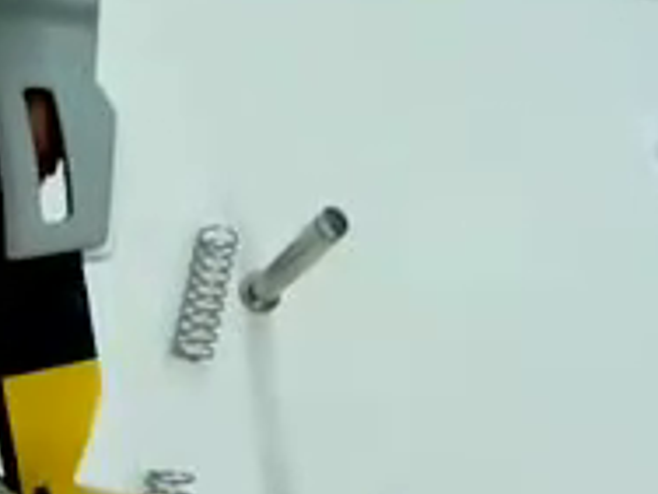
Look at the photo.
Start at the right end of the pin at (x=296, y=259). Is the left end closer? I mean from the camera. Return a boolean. false
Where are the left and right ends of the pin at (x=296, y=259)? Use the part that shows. (x=246, y=306) and (x=344, y=212)
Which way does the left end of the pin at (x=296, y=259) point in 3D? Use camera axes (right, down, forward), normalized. x=-0.50, y=0.45, z=0.74
